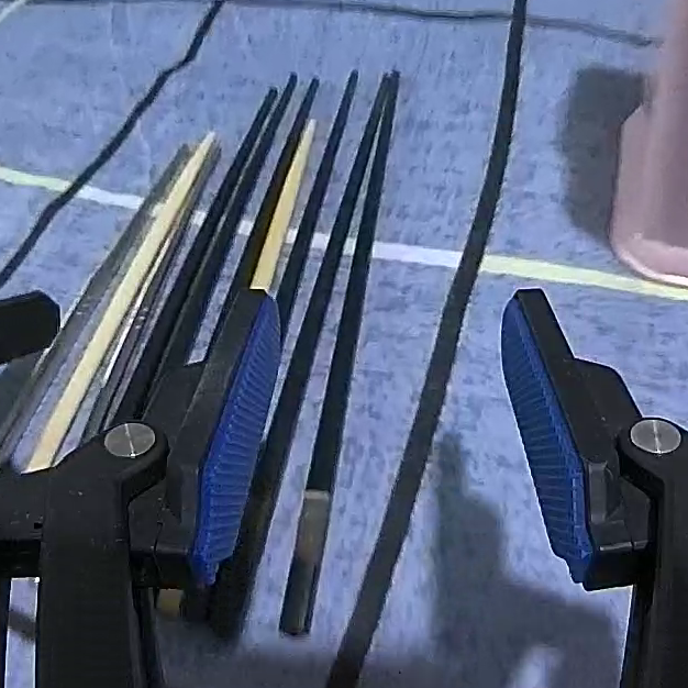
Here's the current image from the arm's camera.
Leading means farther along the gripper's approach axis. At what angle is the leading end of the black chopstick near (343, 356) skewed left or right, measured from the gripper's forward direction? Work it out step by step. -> Ends: upper (395, 73); lower (292, 635)
Axis, lower to upper (right, down, forward): (0.15, -0.82, 0.55)
Fingers: (0.05, -0.53, 0.85)
Result: right by 7 degrees
